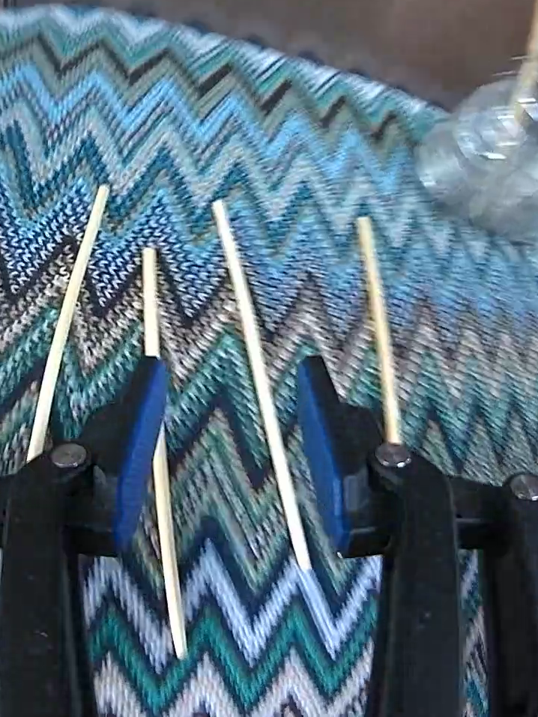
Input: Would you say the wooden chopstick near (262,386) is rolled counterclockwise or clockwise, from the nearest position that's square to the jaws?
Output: Counterclockwise
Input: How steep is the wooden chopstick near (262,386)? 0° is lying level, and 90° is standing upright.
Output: 1 deg
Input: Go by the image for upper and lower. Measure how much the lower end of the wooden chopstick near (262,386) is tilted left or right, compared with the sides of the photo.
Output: Right by 13 deg
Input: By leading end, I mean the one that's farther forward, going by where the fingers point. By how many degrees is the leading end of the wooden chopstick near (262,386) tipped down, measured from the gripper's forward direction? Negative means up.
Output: -52
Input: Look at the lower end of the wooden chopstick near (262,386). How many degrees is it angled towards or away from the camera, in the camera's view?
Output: Towards by 5 deg
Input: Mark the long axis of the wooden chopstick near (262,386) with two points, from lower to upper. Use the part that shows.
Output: (304,571) and (220,199)
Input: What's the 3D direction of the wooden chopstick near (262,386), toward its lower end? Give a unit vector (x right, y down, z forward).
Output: (0.23, 0.97, -0.13)
